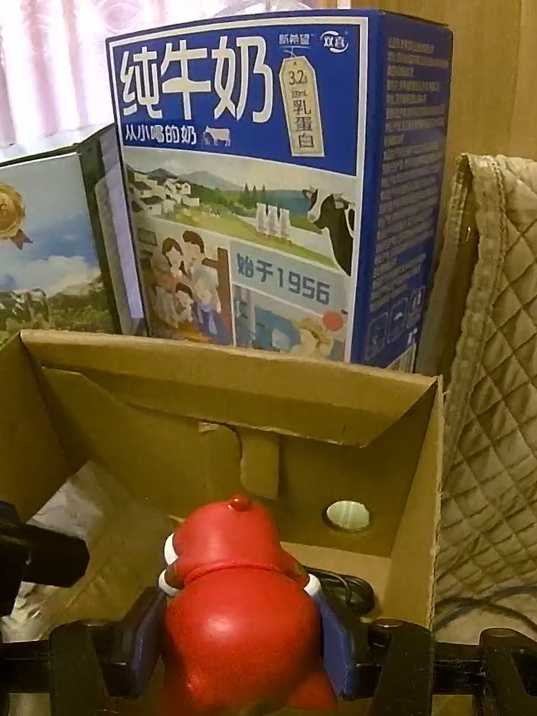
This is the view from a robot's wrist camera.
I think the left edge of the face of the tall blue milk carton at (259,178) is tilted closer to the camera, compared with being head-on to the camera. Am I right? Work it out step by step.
Normal (right, down, forward): [-0.65, 0.43, -0.63]
Result: No
